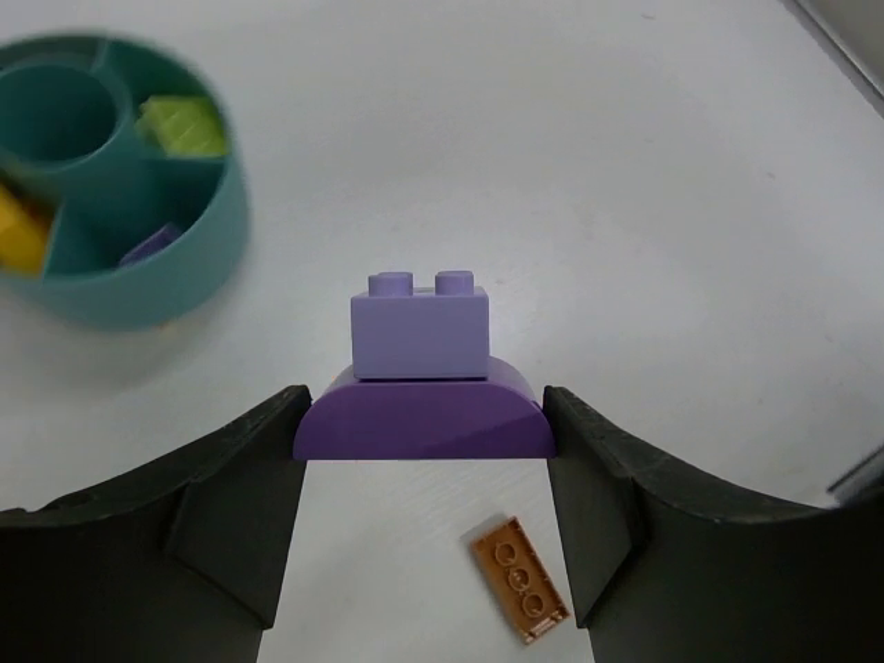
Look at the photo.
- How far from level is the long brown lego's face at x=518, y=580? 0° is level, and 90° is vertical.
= 3°
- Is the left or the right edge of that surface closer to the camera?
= The left edge
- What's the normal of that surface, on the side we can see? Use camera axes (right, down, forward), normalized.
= x=0.12, y=-0.35, z=-0.93
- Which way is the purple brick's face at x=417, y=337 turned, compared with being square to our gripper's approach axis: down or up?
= Up
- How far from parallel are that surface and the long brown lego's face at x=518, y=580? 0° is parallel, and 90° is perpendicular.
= 30°
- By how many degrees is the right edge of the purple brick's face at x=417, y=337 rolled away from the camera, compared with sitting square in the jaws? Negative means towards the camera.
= 3
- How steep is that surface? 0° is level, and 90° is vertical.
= 30°
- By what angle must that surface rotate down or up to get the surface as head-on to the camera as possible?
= Turn it 10° up
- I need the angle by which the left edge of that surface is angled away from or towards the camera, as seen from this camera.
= 0°
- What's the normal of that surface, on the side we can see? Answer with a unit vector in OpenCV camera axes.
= x=0.04, y=0.17, z=-0.99
